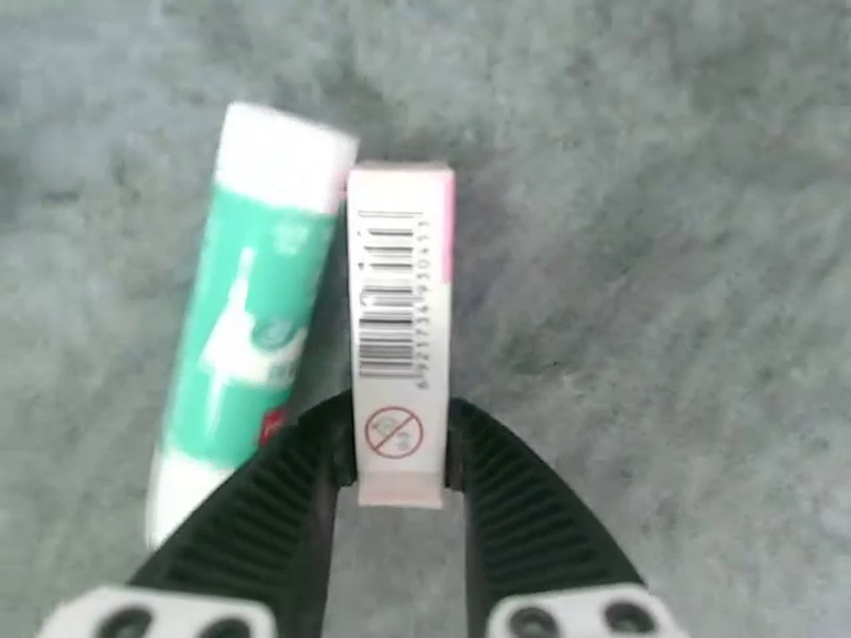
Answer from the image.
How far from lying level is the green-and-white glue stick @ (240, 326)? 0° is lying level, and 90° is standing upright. 2 degrees.
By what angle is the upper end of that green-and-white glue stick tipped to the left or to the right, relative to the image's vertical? 15 degrees right.
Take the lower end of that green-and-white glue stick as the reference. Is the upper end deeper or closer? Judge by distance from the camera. Closer.
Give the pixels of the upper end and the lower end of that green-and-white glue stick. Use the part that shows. (296, 116) and (179, 550)
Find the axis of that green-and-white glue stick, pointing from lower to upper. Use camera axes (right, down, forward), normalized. x=0.32, y=-0.91, z=-0.26
